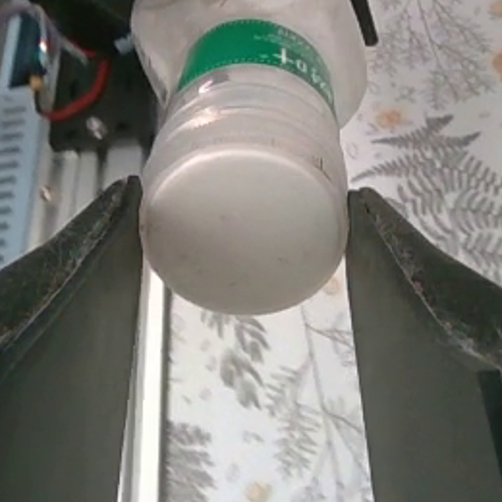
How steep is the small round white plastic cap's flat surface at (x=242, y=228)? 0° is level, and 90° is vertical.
63 degrees.

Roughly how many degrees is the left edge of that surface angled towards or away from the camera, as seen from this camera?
Away from the camera by 1 degree.

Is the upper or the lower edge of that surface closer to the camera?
The upper edge.

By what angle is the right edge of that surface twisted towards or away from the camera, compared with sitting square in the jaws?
0 degrees.

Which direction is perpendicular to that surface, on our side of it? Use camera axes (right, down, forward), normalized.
(0.00, 0.63, -0.77)

